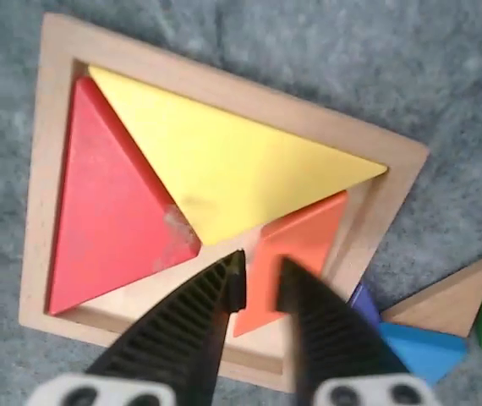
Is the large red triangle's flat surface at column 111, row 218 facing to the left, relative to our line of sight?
yep

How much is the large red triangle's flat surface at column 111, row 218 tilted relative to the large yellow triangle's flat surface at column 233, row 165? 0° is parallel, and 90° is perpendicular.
3 degrees

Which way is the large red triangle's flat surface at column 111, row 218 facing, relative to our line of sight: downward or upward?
down

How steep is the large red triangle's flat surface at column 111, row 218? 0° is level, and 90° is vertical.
3 degrees

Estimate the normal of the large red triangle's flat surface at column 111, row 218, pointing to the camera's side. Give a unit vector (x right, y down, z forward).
(-0.14, 0.43, -0.89)

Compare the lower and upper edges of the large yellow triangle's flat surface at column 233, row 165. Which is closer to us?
upper

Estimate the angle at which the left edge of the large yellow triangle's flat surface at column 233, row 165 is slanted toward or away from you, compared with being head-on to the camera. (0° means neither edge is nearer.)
6 degrees away

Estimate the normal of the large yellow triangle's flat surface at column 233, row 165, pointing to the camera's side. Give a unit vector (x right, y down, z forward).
(-0.08, 0.44, -0.90)

